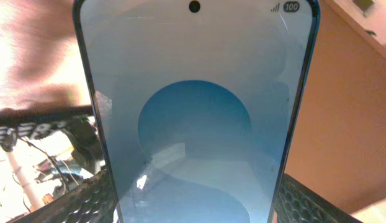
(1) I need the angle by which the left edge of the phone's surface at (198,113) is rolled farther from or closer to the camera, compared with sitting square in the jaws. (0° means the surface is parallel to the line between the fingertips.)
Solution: 2° farther from the camera
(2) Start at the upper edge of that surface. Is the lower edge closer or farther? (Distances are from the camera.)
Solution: farther
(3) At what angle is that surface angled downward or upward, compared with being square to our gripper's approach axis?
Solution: 4° upward
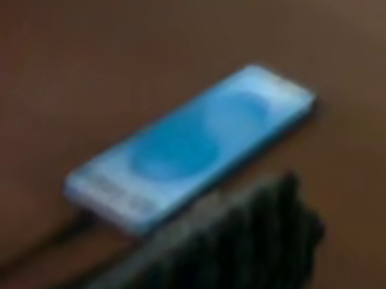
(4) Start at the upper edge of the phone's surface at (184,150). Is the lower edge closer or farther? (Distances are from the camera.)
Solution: closer
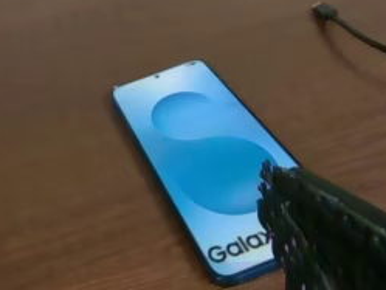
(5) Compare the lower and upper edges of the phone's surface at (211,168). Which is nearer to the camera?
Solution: the lower edge
